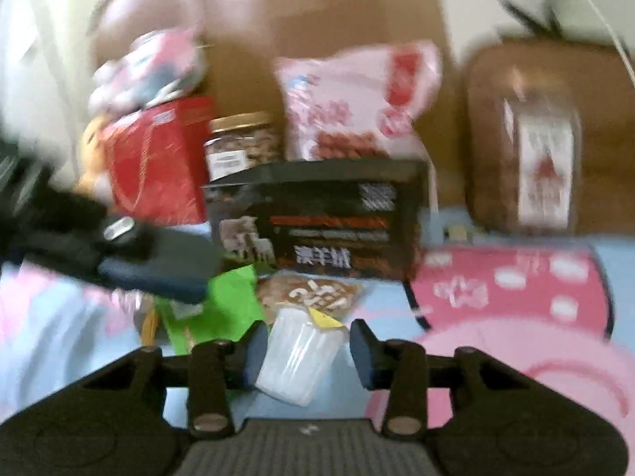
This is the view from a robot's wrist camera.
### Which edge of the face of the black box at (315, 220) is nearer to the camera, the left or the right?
Right.

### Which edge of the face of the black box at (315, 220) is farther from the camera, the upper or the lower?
Lower.

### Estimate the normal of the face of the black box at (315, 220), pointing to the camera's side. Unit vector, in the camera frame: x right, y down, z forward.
[-0.40, 0.34, -0.85]

